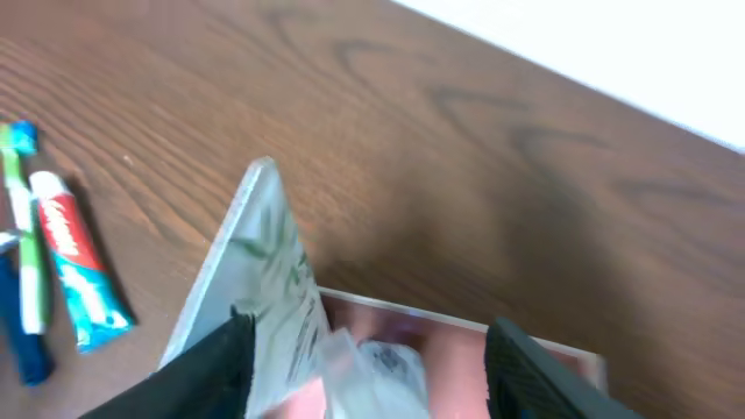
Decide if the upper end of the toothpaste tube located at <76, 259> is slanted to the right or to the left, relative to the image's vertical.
to the left

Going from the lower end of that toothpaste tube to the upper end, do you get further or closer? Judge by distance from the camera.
further

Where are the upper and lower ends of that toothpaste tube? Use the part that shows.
<46, 171> and <105, 344>

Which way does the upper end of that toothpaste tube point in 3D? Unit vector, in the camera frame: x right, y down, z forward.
[-0.49, -0.84, 0.23]

